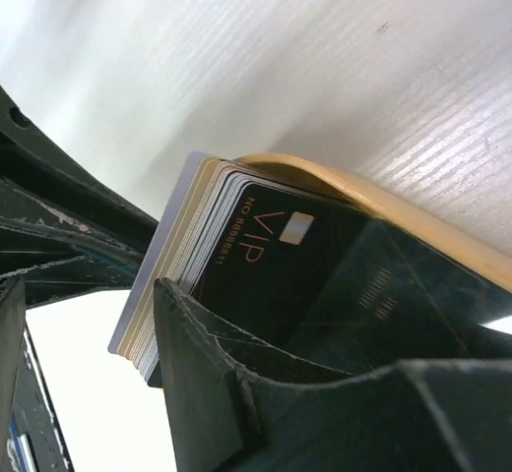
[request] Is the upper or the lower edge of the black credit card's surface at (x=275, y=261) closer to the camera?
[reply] upper
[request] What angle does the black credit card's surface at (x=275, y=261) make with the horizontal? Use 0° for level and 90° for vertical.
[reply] 61°
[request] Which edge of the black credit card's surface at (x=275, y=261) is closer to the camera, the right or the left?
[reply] left
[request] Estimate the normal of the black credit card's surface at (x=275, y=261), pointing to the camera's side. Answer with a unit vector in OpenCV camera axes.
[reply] (0.44, 0.39, -0.81)
